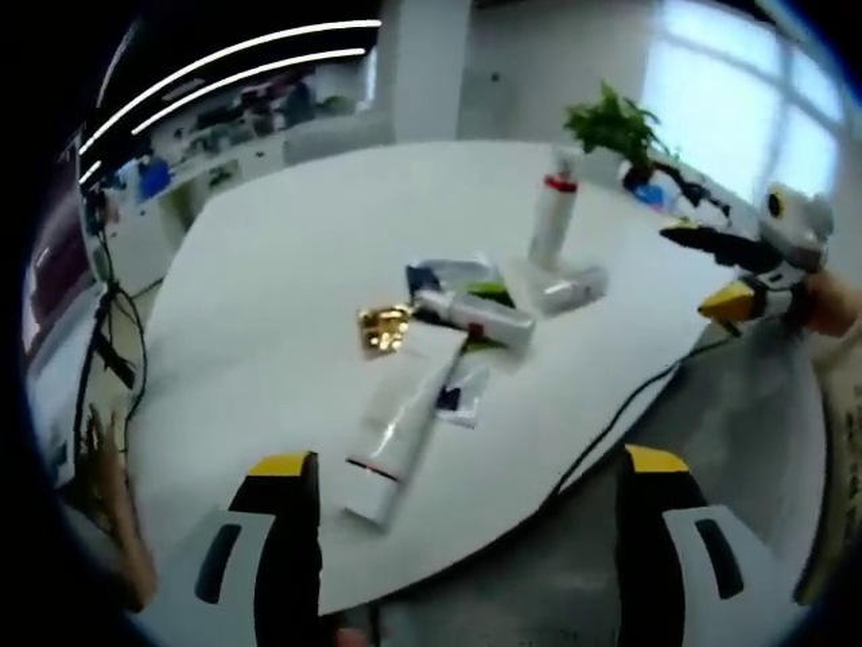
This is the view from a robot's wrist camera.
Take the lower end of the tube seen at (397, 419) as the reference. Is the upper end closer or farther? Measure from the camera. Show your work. Ends: upper (439, 321); lower (358, 515)
Axis, lower to upper (right, down, forward): (0.30, -0.63, 0.71)
Result: farther
